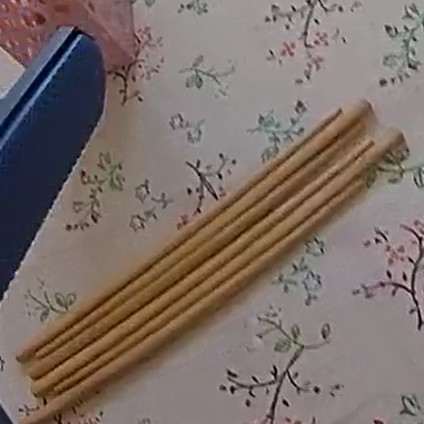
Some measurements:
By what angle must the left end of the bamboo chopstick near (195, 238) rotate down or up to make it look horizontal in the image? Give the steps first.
Ends: left (21, 362); right (364, 99)
Result: turn it up by 38 degrees
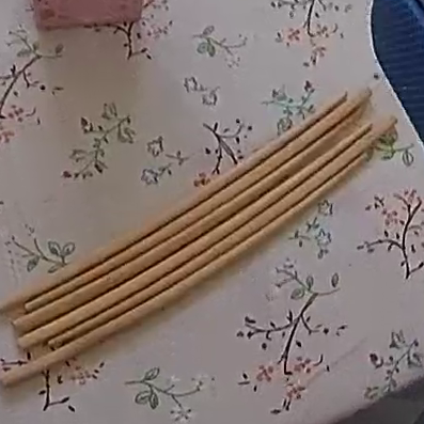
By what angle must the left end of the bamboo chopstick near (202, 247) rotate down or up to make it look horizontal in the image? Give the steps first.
Ends: left (19, 346); right (370, 125)
Result: turn it up by 32 degrees
